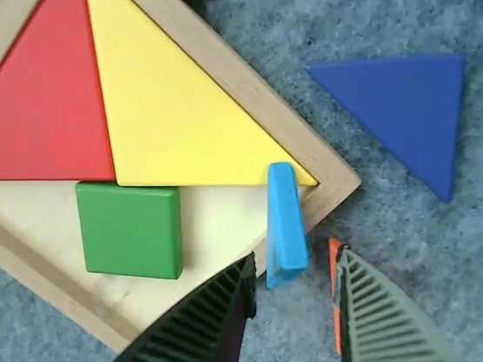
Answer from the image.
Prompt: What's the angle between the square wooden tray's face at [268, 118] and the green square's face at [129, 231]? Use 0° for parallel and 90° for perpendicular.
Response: 1 degree

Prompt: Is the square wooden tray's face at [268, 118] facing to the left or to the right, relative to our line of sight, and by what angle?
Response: left by 6 degrees

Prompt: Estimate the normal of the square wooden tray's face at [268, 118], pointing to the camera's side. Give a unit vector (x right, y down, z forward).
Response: (-0.17, 0.26, -0.95)

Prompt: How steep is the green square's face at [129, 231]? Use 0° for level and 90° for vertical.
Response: 1 degree

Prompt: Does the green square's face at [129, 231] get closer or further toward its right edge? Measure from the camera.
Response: closer

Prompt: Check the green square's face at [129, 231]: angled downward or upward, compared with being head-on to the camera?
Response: down

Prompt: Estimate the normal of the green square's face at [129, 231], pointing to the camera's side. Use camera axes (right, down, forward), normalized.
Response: (-0.17, 0.28, -0.95)

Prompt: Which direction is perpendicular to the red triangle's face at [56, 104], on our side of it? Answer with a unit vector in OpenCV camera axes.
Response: (-0.19, 0.28, -0.94)

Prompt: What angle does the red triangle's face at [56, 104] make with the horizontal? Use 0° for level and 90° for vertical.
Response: 1 degree

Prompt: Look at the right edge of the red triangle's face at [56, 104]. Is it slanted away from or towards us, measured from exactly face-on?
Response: towards

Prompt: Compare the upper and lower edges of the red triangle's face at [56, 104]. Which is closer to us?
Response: upper

